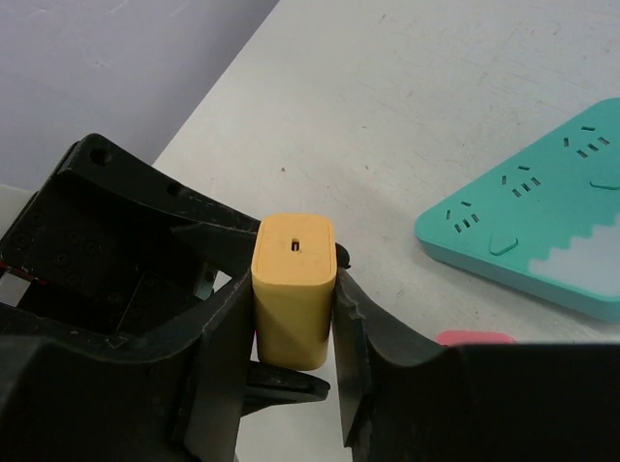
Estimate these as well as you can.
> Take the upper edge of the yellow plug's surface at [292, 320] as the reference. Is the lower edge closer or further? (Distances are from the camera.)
further
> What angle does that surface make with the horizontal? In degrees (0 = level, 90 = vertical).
64 deg
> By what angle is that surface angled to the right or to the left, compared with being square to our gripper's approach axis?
1 deg to the left
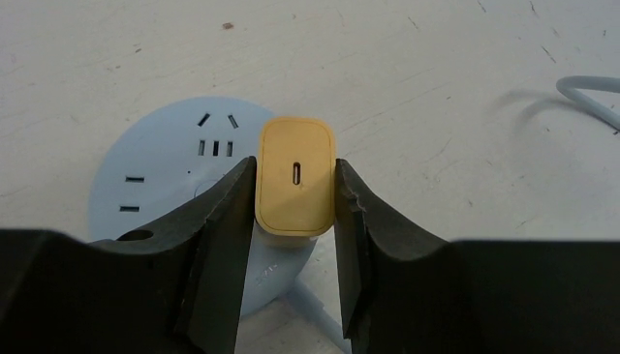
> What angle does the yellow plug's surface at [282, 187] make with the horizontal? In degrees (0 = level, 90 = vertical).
5 deg
